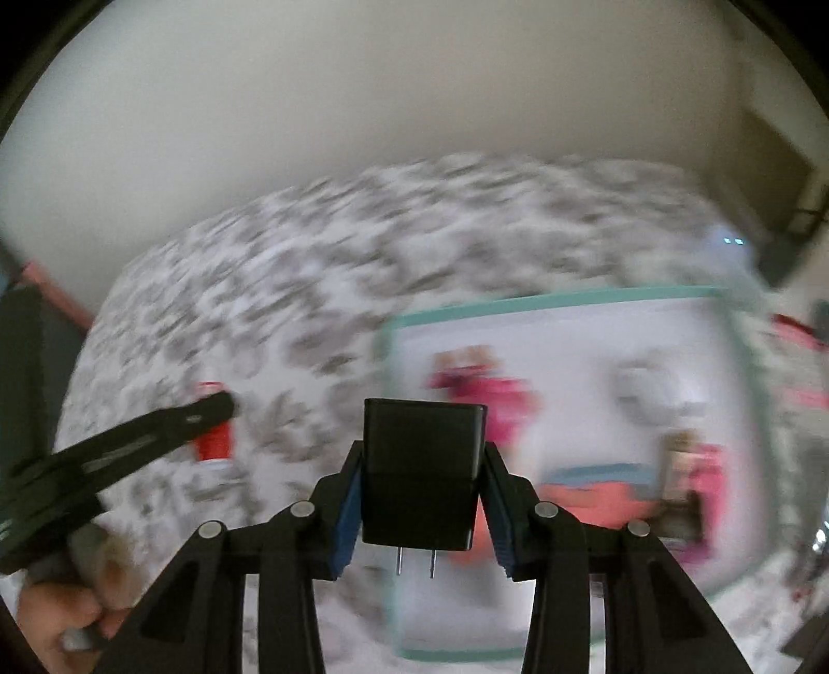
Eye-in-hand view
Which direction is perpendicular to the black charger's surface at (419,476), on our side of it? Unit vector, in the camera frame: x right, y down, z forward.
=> x=-0.09, y=-0.17, z=-0.98
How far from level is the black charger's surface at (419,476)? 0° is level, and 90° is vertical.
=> 22°
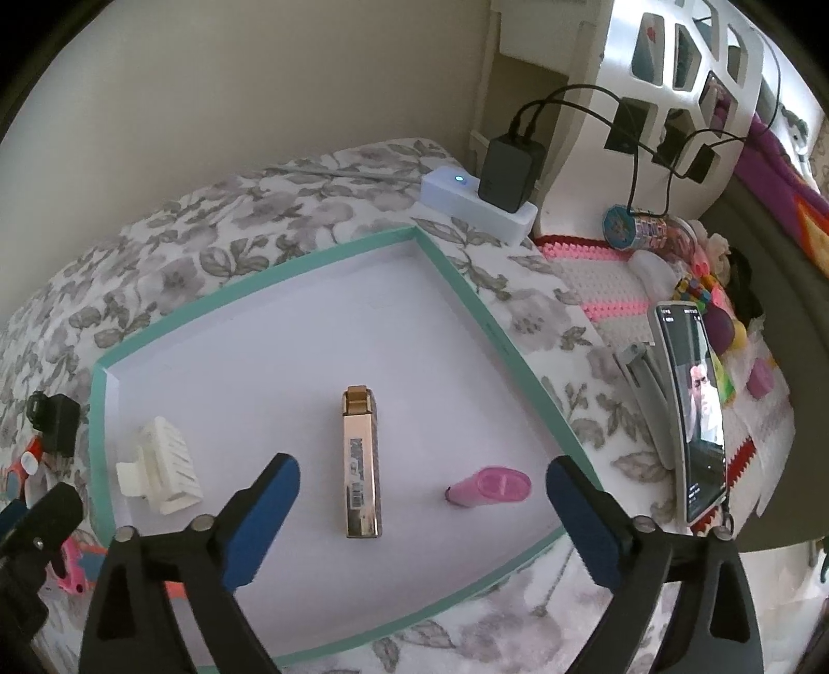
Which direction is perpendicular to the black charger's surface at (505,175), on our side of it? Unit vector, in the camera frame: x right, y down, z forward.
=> x=-0.55, y=0.70, z=-0.45
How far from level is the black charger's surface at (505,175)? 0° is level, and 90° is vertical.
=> 87°
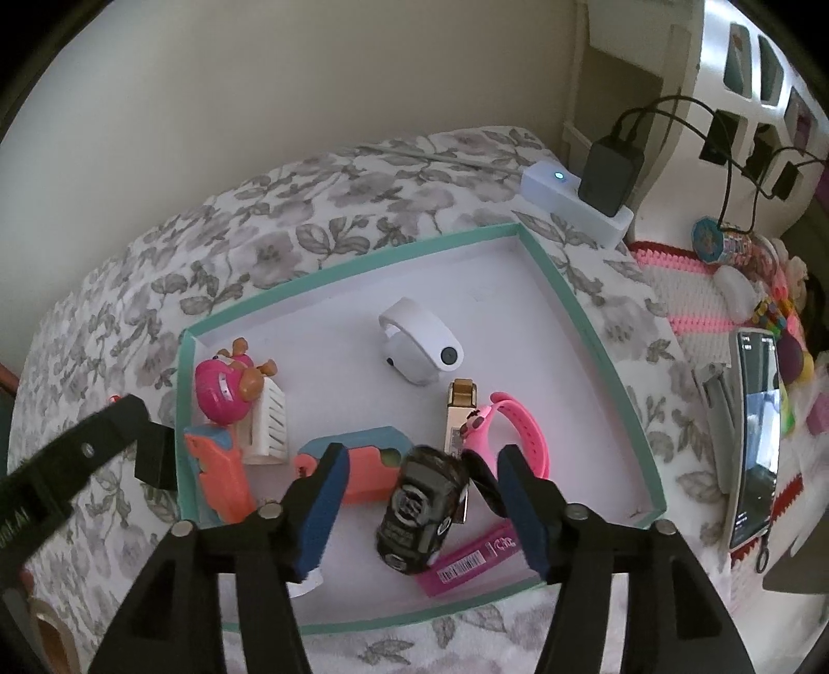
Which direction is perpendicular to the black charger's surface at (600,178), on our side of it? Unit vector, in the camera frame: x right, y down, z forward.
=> x=-0.69, y=0.68, z=-0.26
